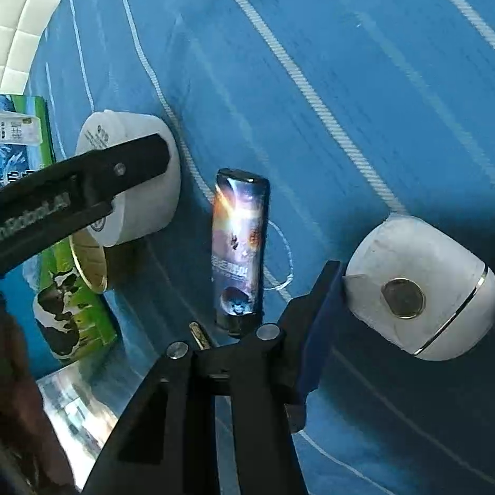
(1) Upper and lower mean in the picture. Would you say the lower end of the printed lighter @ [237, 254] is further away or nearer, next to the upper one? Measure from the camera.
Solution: further away
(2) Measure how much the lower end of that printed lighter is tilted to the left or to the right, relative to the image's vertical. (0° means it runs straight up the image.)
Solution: 1° left
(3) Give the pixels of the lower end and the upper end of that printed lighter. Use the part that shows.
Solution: [239, 337] and [243, 170]
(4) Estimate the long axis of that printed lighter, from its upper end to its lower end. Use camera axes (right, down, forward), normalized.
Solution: x=-0.06, y=0.93, z=0.36
